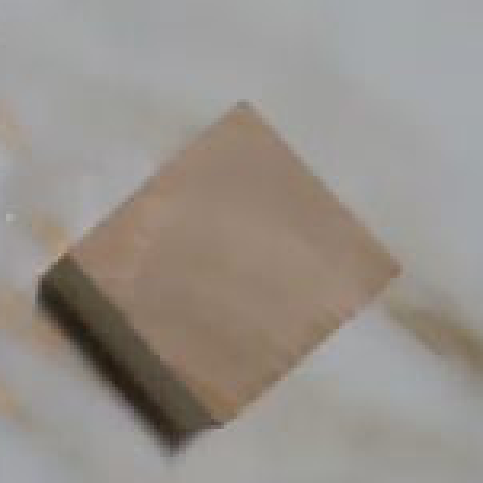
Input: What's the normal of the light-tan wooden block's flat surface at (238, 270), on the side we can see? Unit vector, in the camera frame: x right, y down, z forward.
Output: [0.20, -0.16, -0.97]
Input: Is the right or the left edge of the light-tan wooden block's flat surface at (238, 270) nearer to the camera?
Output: left
